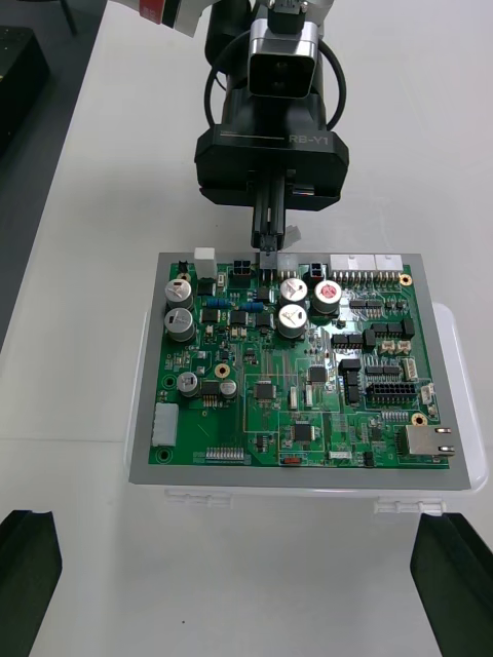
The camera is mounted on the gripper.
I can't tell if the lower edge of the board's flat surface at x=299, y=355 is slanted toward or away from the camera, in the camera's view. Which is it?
Toward.

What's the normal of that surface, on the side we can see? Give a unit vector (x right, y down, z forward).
x=-0.02, y=-0.43, z=-0.90

